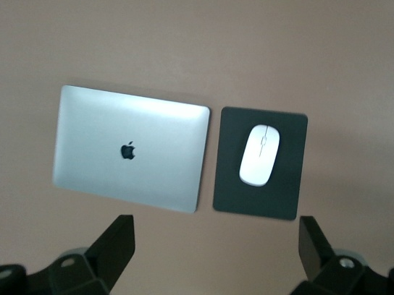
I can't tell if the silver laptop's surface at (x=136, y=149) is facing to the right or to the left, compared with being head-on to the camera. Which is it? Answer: to the left
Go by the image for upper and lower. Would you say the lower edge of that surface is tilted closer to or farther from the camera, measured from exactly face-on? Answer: farther from the camera
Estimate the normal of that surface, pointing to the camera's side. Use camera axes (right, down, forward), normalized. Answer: [-0.23, 0.15, -0.96]
